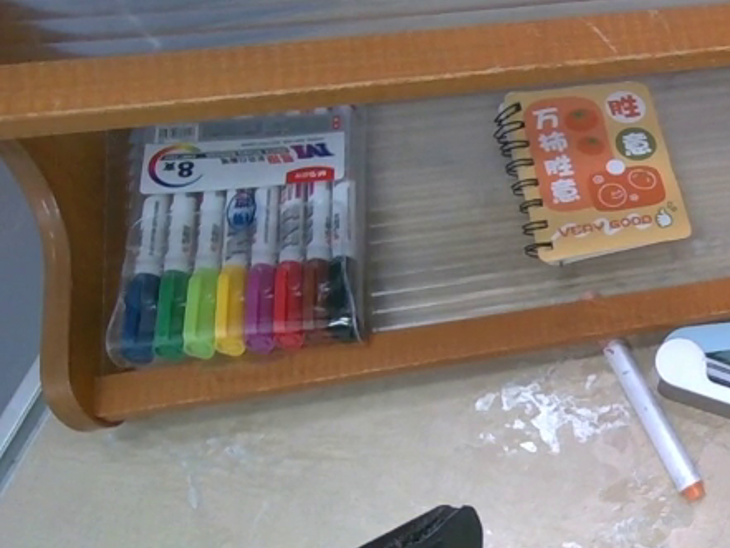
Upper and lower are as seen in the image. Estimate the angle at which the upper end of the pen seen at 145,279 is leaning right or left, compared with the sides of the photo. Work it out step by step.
Ends: upper 158,194; lower 132,363
Result: Right by 9°.
